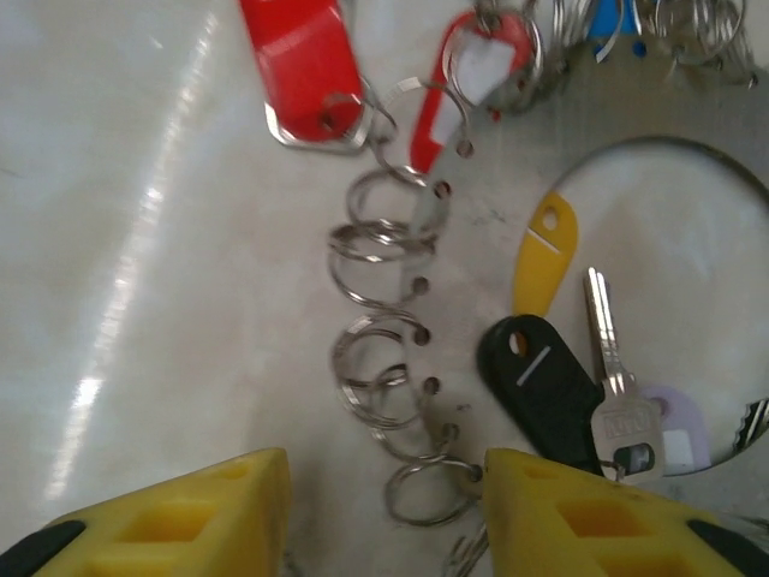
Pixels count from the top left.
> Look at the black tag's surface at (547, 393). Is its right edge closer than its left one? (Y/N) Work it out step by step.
Normal (right, down, forward): (0.25, -0.10, -0.96)
Result: N
